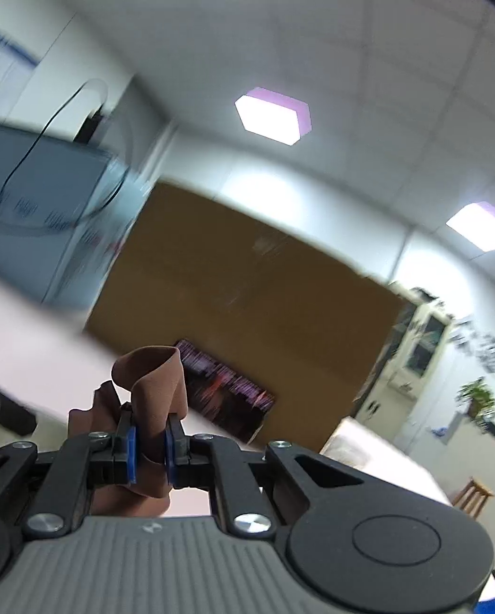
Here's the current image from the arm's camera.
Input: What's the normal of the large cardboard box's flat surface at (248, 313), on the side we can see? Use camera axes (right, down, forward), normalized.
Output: (-0.14, -0.09, -0.99)
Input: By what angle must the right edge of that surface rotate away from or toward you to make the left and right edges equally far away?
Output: turn it 8 deg away from me
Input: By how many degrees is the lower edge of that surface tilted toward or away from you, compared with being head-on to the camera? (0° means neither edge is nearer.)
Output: 4 deg toward
